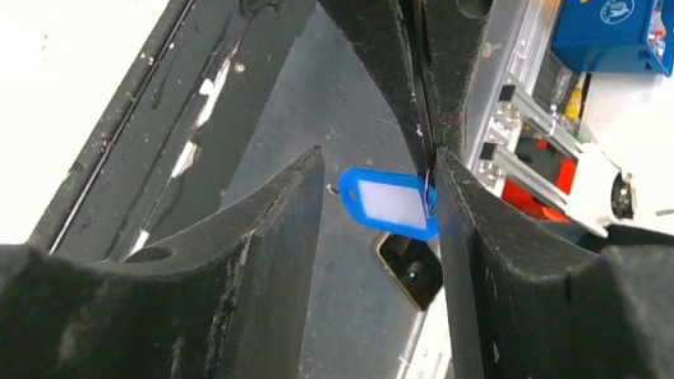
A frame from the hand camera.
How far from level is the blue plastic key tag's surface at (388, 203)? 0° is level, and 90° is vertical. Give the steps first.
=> Normal (right, down, forward): x=-0.69, y=0.39, z=-0.61
Up: x=0.56, y=0.16, z=-0.81
Result: 80°
